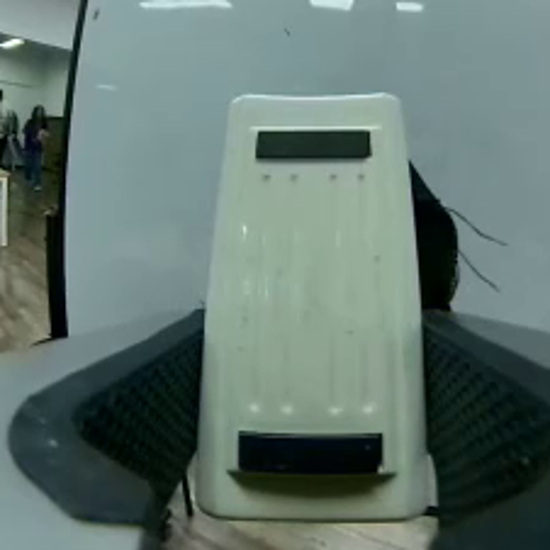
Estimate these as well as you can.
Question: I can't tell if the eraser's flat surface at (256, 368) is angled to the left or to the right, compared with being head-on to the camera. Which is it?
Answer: Left

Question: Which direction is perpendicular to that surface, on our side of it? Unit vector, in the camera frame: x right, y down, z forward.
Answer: x=-0.12, y=-0.09, z=-0.99

